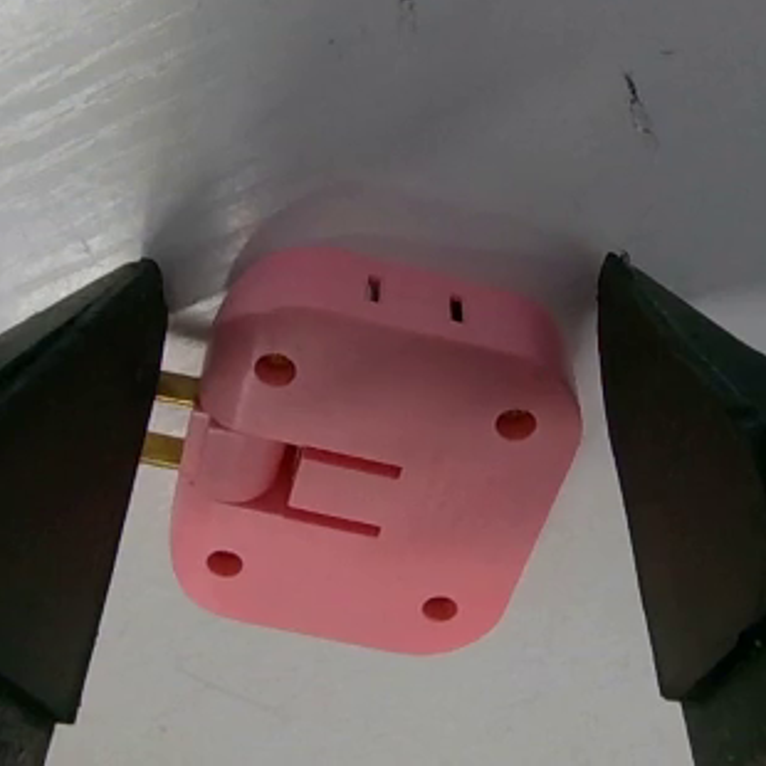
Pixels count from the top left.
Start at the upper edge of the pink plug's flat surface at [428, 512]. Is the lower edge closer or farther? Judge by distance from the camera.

farther

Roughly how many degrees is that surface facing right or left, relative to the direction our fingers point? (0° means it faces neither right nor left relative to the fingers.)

0°

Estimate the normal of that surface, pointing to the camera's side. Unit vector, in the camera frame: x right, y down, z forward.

(-0.03, 0.60, -0.80)

